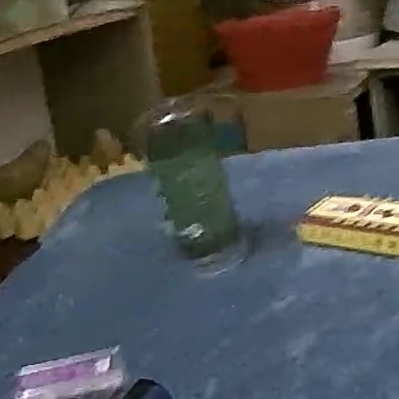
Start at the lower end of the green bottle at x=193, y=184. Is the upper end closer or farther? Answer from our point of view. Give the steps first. Ends: upper x=168, y=99; lower x=222, y=269
Axis, lower to upper (right, down, forward): (-0.29, -0.89, -0.34)
Result: Closer
